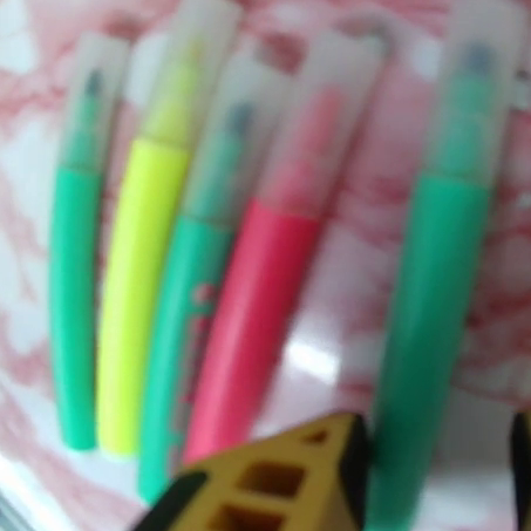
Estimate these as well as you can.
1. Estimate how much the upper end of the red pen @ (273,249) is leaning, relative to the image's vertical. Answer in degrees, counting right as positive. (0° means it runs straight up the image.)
19
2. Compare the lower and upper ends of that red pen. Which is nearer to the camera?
Upper.
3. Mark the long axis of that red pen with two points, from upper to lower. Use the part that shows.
(363,28) and (209,470)
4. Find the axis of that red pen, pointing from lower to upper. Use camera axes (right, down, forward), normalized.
x=0.33, y=-0.90, z=-0.30
